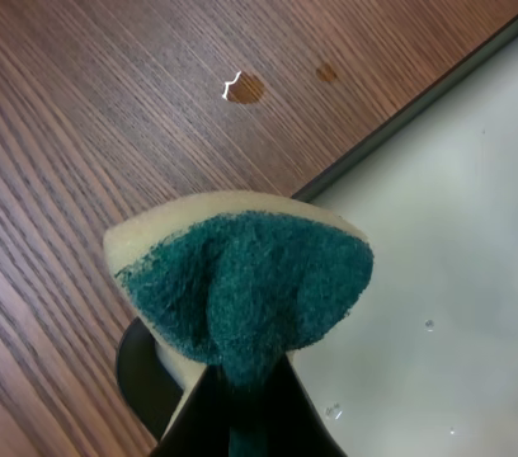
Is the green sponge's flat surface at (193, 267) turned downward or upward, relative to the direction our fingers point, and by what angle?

Upward by 19 degrees

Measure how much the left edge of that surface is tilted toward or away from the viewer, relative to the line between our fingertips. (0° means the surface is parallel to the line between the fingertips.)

Toward the viewer by 13 degrees

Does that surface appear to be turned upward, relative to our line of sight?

No

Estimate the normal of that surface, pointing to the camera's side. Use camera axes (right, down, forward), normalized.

x=0.23, y=0.12, z=-0.96

